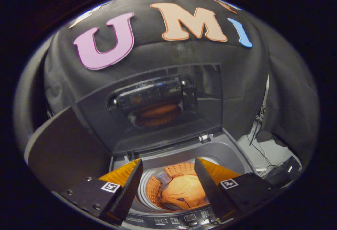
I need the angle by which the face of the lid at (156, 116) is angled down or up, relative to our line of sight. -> 30 deg down.
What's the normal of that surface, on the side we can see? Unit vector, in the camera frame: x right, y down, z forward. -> (0.18, 0.49, -0.85)
